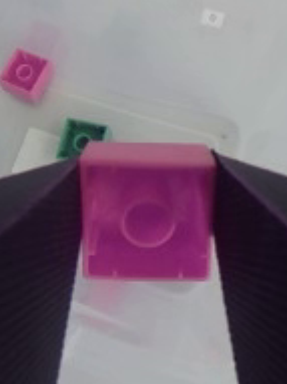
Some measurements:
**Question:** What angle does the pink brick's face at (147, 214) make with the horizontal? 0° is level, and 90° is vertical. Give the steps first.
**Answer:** Normal (right, down, forward): x=-0.05, y=0.38, z=-0.92
Up: x=-0.07, y=-0.17, z=-0.98
Result: 32 deg

